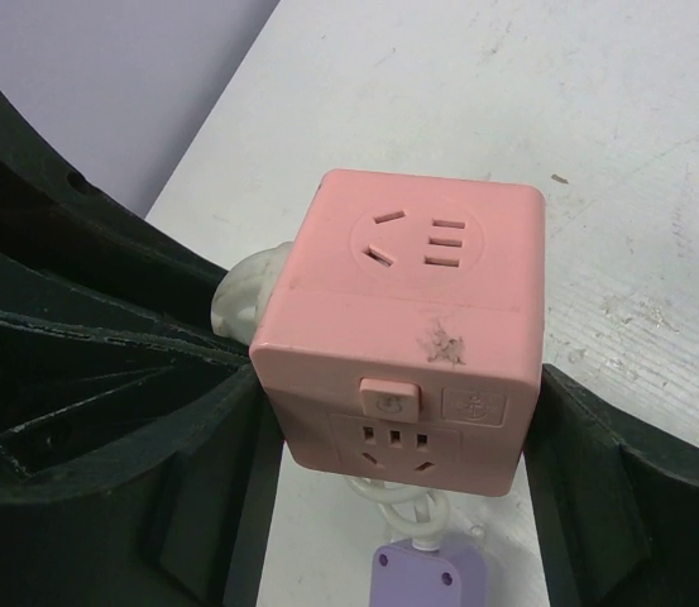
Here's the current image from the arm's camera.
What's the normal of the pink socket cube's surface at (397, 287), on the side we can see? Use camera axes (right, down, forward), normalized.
x=-0.11, y=-0.64, z=-0.76
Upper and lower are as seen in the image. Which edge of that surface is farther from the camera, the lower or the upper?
upper
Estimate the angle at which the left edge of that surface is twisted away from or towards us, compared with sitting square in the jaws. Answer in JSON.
{"direction": "away", "degrees": 1}
